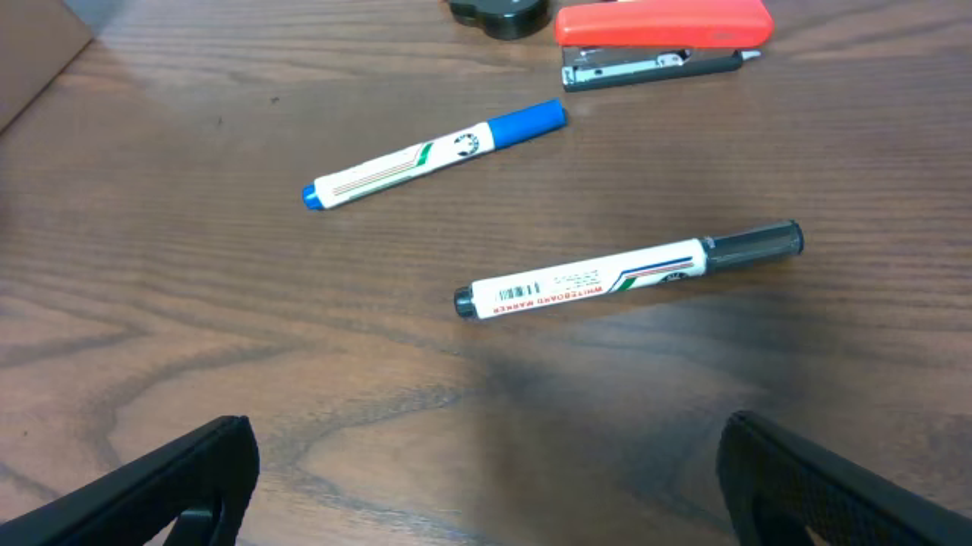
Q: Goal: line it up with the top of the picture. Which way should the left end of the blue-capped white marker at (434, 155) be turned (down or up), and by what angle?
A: Turn it up by 19°.
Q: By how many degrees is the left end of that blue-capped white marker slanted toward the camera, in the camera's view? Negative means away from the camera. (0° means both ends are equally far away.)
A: -1
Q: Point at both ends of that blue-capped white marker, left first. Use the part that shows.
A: (304, 201) and (565, 110)
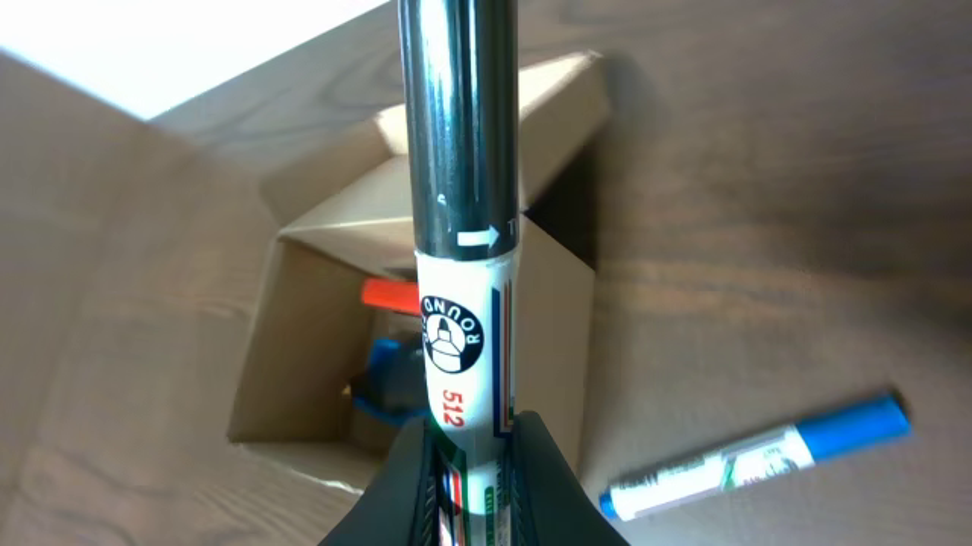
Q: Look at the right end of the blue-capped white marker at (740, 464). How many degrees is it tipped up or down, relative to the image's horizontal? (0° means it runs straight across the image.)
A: Up by 17°.
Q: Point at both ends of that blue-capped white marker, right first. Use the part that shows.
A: (905, 413) and (601, 508)
